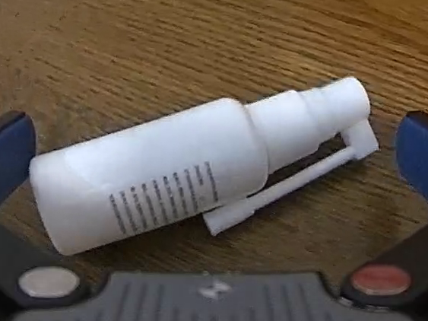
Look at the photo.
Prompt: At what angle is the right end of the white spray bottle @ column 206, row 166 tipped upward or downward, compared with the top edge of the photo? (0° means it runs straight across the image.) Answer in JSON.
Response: {"direction": "up", "degrees": 17}

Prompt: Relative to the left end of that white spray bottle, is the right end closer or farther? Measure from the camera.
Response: farther

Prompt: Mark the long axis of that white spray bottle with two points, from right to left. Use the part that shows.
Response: column 373, row 110 and column 37, row 211

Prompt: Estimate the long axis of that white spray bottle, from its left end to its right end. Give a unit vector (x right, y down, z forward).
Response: [0.90, -0.28, 0.34]

